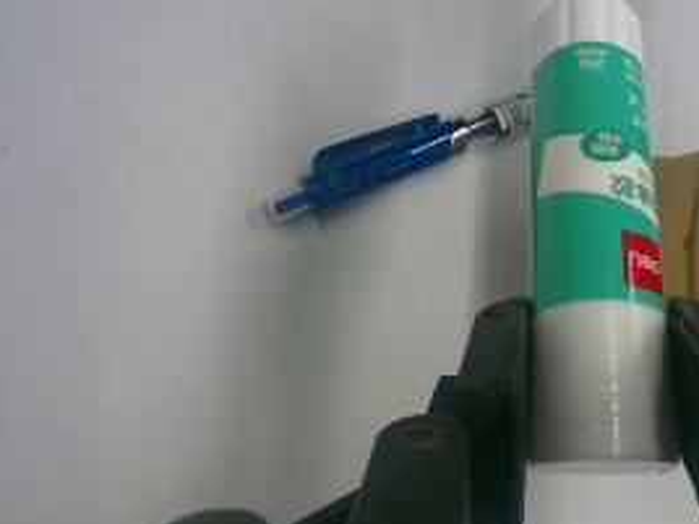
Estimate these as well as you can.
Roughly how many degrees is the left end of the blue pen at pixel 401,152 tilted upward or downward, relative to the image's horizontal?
Down by 20 degrees
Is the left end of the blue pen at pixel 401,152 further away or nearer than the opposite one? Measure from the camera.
Nearer
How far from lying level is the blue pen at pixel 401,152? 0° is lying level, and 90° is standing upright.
2 degrees
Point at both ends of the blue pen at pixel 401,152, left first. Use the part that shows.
261,204 and 533,104
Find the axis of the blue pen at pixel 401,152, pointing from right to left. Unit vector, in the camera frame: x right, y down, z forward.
[-0.85, 0.43, -0.30]
